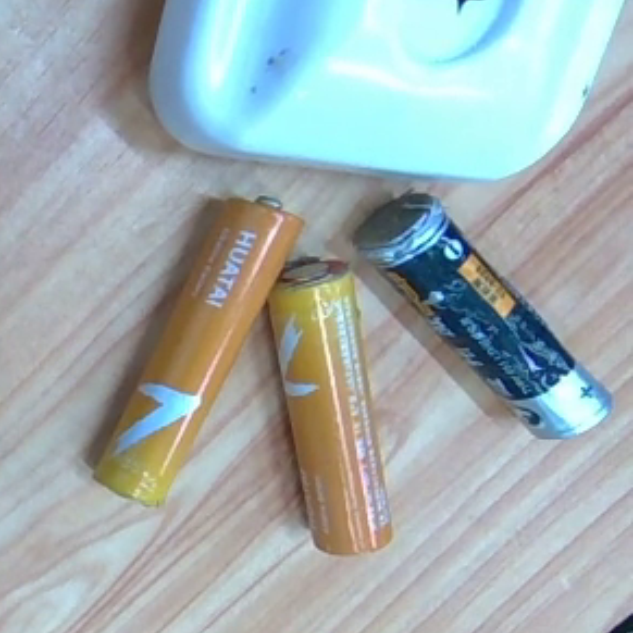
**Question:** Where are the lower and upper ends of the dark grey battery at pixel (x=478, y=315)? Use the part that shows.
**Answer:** (x=584, y=431) and (x=380, y=208)

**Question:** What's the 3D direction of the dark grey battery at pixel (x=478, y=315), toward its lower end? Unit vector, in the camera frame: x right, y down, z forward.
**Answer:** [0.56, 0.67, 0.49]

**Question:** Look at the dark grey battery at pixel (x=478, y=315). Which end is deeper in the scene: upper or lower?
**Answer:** the lower end

